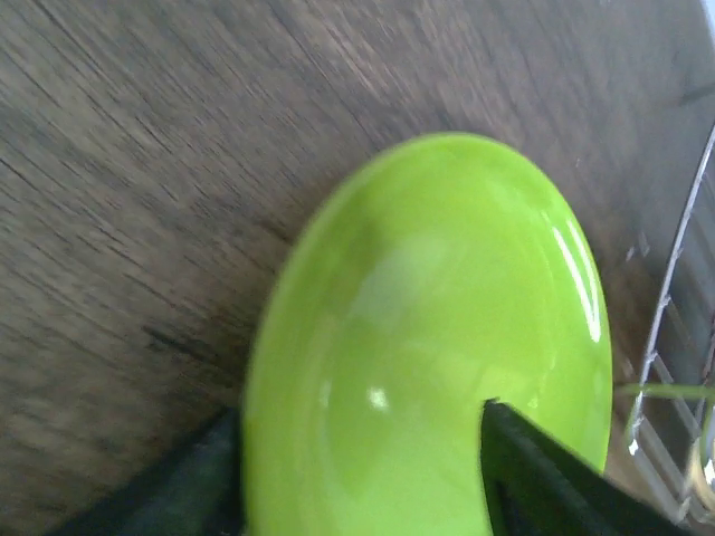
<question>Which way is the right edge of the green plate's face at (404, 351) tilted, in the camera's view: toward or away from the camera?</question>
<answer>Away from the camera.</answer>
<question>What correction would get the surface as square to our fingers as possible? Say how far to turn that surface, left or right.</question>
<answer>Turn it 37° left.</answer>
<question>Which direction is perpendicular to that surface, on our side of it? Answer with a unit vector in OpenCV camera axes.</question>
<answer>(0.55, -0.04, -0.84)</answer>
